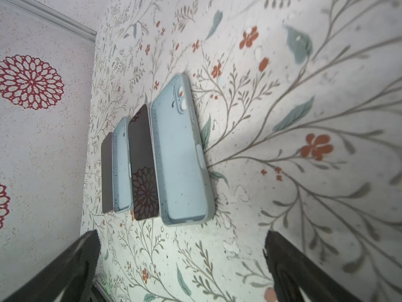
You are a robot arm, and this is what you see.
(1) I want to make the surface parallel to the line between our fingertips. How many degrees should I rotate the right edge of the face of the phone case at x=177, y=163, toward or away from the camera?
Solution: turn it away from the camera by 50°
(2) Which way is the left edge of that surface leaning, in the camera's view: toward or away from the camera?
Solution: away from the camera
